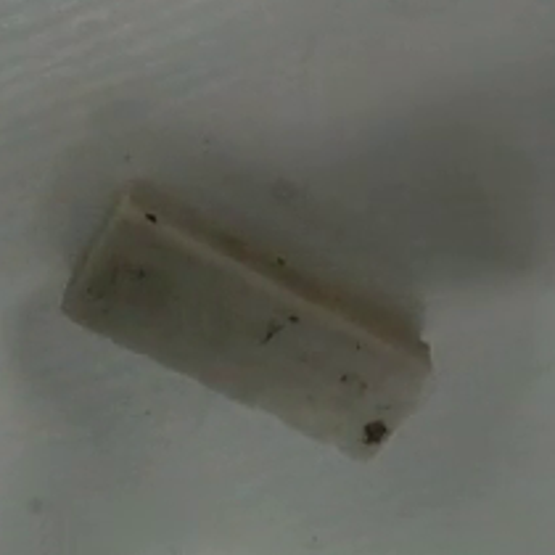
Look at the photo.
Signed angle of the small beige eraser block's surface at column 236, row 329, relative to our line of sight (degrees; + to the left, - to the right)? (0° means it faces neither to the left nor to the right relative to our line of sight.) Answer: -3
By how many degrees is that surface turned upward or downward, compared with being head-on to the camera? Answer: Downward by 27°.
